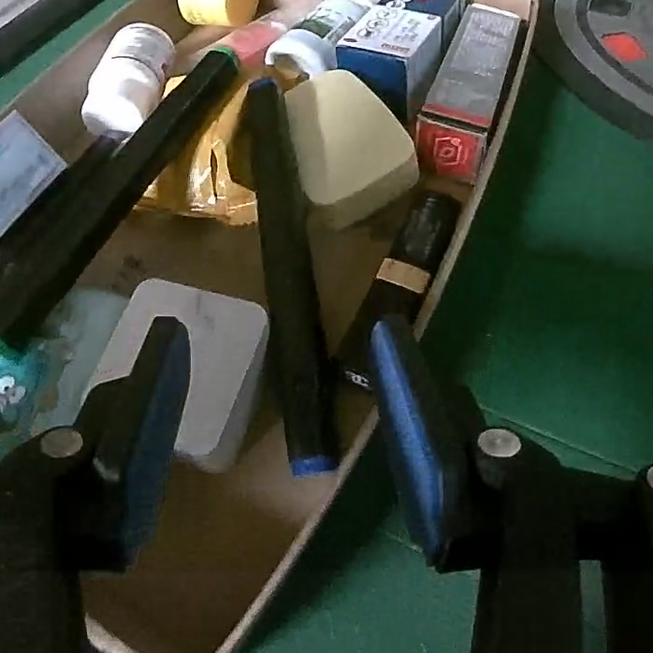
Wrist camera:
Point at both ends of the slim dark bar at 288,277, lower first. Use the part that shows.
316,474 and 259,79
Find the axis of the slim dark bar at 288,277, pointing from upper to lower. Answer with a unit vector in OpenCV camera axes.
(0.16, 0.90, -0.40)
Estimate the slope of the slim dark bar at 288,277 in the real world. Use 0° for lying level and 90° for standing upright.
6 degrees
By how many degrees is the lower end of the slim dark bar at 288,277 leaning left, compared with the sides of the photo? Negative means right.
-8
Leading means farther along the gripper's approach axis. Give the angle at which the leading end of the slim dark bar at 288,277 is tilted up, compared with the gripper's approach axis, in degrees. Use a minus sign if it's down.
38
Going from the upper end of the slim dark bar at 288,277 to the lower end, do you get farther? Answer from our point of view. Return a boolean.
false
